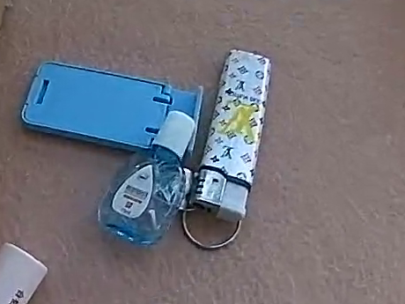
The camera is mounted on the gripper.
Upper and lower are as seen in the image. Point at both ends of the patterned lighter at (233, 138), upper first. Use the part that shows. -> (251, 52) and (212, 222)
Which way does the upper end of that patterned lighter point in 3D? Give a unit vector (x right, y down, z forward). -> (0.23, -0.84, 0.49)
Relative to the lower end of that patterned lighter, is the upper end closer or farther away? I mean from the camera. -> farther away
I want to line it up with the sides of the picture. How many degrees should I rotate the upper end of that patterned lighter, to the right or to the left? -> turn it to the left by 13 degrees
